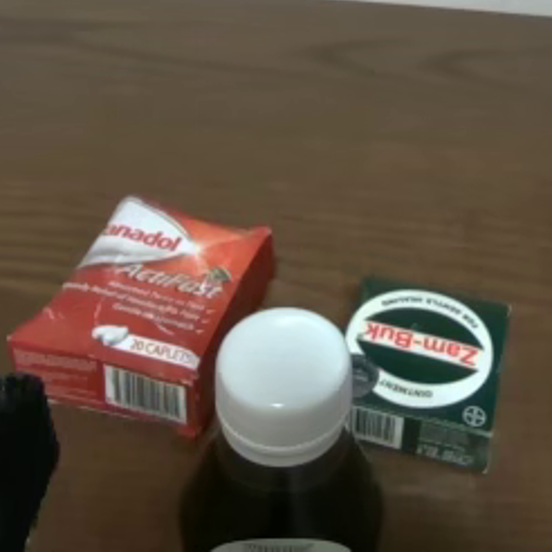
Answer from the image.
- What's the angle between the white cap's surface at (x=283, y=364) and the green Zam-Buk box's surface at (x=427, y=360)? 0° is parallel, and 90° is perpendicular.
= 1°
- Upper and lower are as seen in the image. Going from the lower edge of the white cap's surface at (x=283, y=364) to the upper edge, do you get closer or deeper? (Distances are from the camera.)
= deeper
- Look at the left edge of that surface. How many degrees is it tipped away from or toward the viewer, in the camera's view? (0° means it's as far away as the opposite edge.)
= 1° away
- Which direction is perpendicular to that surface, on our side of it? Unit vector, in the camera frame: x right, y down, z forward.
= (-0.02, -0.69, -0.73)
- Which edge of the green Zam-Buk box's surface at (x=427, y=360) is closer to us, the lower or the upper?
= lower
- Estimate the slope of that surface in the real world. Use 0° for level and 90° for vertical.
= 2°
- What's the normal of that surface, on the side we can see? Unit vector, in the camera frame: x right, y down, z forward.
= (0.00, -0.69, -0.72)
